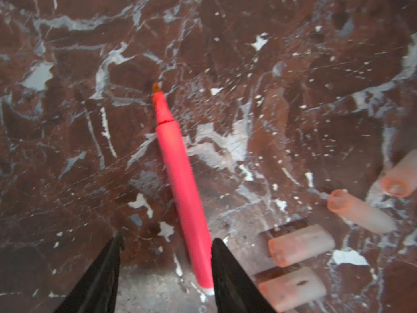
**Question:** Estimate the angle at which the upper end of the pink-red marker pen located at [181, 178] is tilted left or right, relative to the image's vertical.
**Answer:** 16° left

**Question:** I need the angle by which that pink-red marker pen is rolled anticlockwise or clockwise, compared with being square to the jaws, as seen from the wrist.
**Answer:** 19° anticlockwise

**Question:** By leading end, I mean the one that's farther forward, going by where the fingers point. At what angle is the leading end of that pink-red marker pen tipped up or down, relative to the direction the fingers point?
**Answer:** 59° up

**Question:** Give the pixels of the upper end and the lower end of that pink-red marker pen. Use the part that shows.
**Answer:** [154, 83] and [214, 294]

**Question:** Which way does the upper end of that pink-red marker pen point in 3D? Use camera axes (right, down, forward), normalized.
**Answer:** x=-0.29, y=-0.96, z=-0.06

